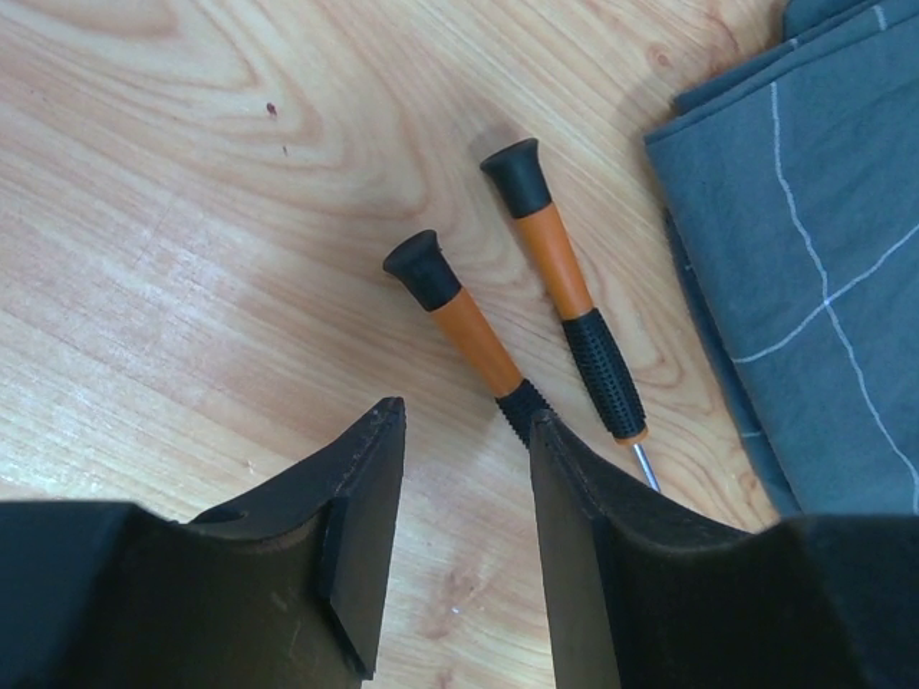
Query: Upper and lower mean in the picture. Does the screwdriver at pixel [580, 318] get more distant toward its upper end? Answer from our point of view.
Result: nope
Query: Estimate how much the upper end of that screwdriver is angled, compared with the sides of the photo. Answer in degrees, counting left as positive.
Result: 23
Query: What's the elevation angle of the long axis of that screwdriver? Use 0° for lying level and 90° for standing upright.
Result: 1 degree
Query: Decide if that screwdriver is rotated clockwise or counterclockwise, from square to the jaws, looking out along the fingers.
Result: counterclockwise
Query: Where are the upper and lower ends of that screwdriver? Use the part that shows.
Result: [506, 148] and [655, 491]
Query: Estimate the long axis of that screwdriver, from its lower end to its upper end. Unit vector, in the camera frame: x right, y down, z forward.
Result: x=-0.44, y=-0.84, z=-0.33
